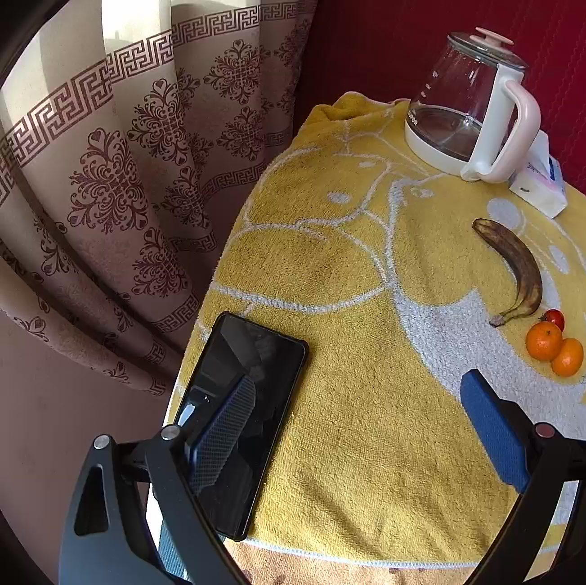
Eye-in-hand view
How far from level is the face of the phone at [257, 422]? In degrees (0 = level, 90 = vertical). 2°
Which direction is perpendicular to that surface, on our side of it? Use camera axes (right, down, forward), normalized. [-0.02, -0.45, -0.89]
